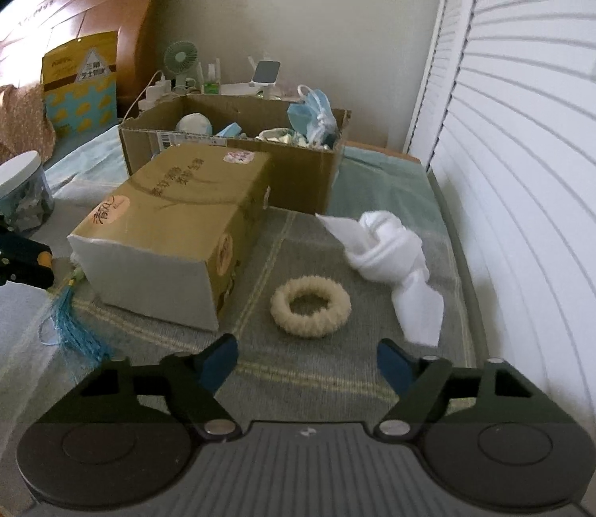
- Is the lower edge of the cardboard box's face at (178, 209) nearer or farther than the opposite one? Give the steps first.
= Normal (right, down, forward): [0.12, -0.71, -0.69]
Result: nearer
